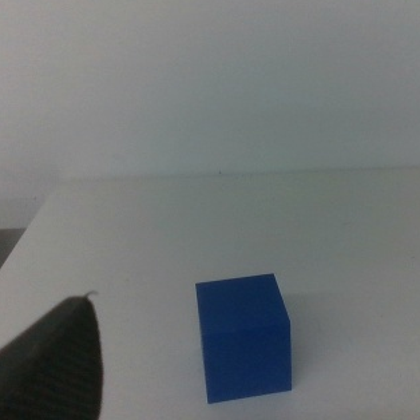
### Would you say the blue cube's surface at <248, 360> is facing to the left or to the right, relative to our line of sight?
Right

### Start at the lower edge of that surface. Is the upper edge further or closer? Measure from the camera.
Closer

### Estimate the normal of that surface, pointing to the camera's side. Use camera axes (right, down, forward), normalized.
[0.14, 0.52, -0.84]

